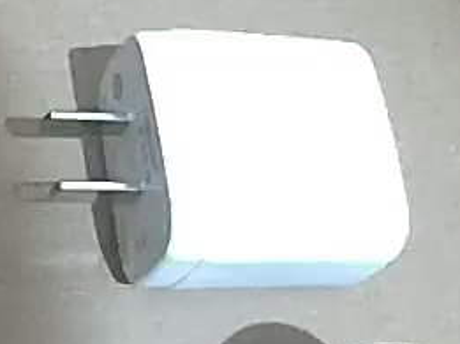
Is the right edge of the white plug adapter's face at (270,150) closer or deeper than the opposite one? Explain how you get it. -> Normal (right, down, forward): [0.43, -0.36, -0.83]
Result: Deeper
